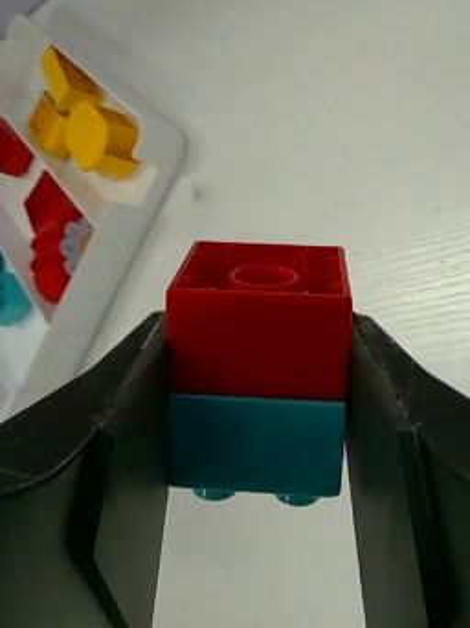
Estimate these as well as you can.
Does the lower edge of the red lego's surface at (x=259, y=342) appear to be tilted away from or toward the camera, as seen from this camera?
Away from the camera.

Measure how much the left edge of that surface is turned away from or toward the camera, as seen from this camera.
4 deg away from the camera.

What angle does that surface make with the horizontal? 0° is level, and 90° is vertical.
46 deg.

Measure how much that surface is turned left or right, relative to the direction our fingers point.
4 deg left.

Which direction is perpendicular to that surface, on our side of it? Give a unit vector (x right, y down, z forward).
(-0.10, 0.27, -0.96)

